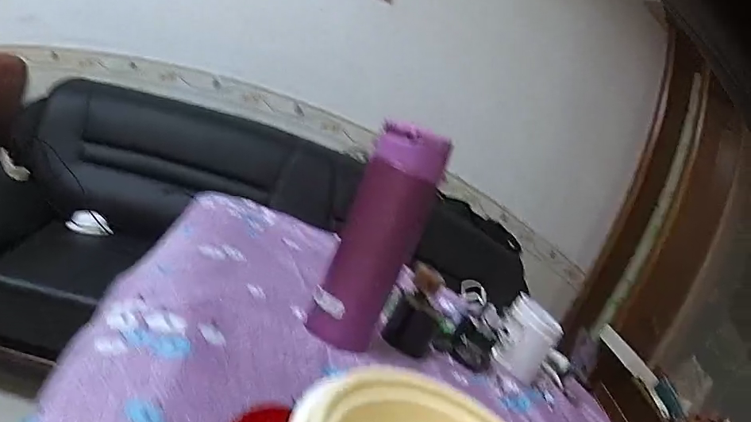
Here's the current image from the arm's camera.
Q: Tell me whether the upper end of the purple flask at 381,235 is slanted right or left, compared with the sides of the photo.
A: right
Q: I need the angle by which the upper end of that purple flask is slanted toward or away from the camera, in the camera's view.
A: toward the camera by 2 deg
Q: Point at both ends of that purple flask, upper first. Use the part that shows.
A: 421,125 and 334,346
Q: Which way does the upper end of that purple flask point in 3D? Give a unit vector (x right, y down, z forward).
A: x=0.39, y=-0.92, z=0.00
